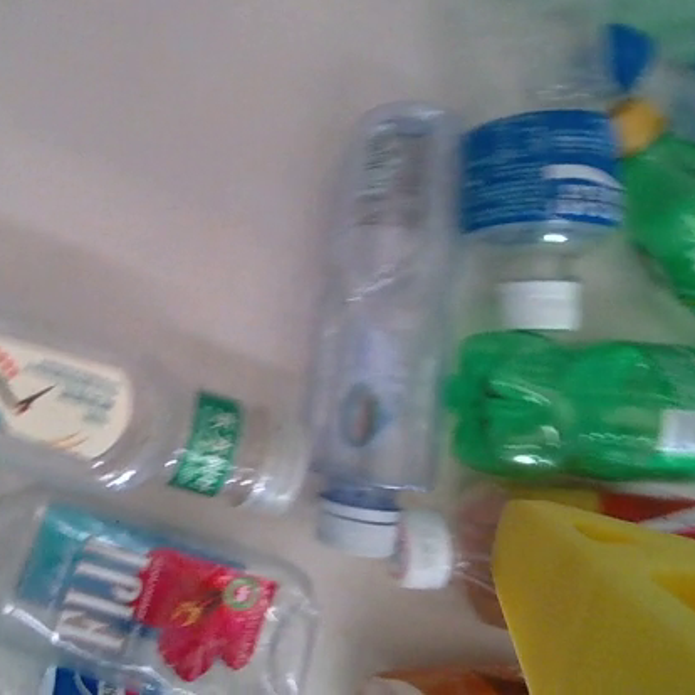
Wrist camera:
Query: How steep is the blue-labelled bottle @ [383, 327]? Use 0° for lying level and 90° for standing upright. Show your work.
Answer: Ends: upper [406, 102]; lower [358, 555]
Axis, lower to upper (right, down, forward): [0.12, -0.99, 0.05]
Up: [0.35, -0.03, -0.93]
Result: 1°
